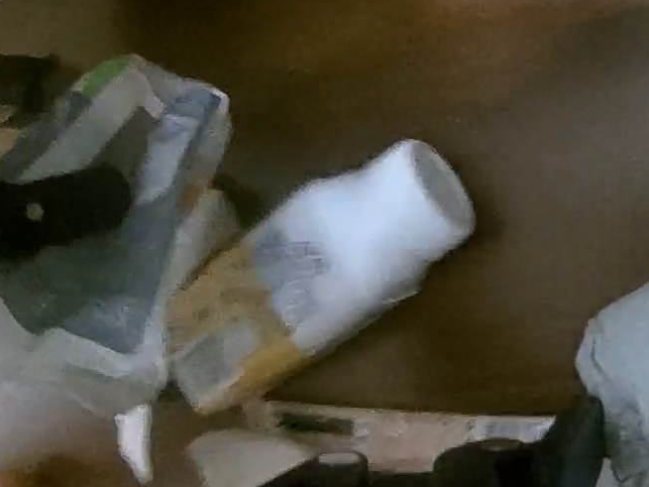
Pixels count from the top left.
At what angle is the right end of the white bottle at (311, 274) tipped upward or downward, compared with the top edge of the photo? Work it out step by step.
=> Ends: right (459, 176); left (169, 378)
Result: up by 35 deg
